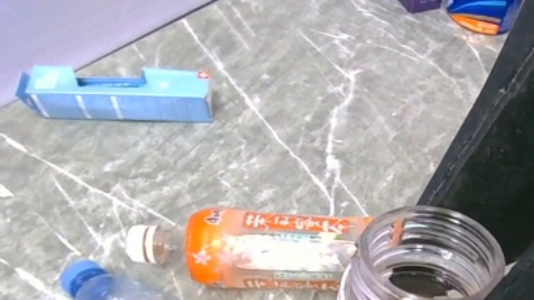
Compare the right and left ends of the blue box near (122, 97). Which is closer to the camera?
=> The right end.
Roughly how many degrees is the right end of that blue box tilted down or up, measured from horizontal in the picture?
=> Down by 1°.
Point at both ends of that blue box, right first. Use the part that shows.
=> (211, 98) and (17, 95)
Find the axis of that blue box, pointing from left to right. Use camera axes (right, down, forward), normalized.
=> x=1.00, y=-0.04, z=-0.07
